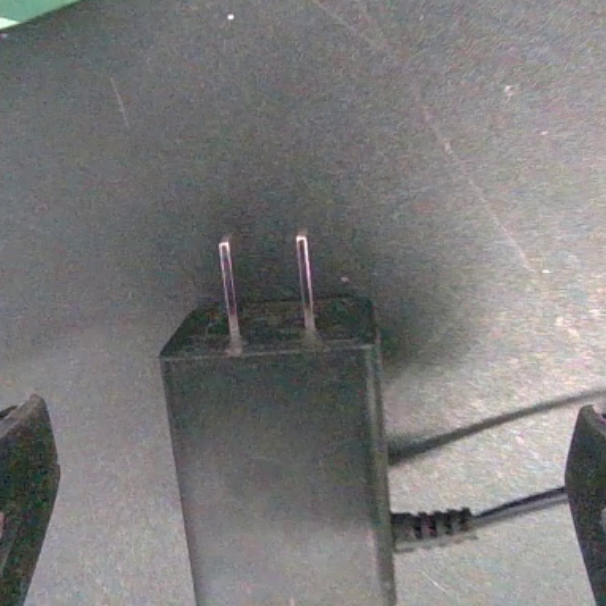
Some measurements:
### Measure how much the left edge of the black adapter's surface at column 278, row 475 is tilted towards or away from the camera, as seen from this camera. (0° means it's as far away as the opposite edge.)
5° away

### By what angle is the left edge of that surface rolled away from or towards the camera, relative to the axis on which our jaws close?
1° away

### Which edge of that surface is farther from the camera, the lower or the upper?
Lower

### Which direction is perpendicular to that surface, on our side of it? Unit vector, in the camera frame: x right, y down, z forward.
x=-0.04, y=0.29, z=-0.96

